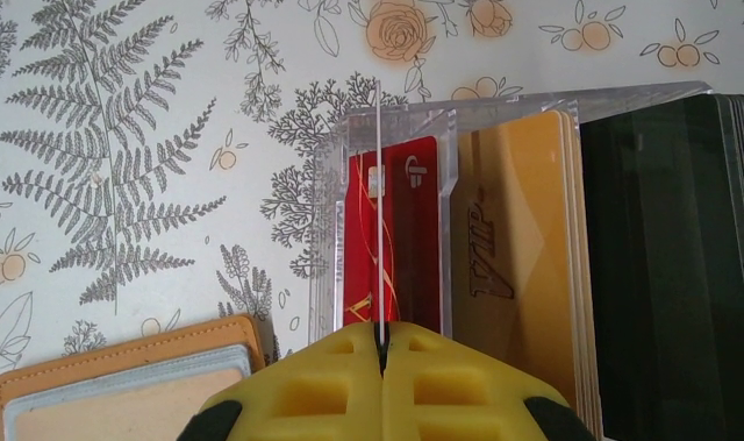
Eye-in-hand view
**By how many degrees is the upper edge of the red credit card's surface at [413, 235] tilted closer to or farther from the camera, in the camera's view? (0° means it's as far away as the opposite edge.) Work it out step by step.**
Normal (right, down, forward): [-0.75, -0.06, -0.66]
Result: 3 degrees farther from the camera

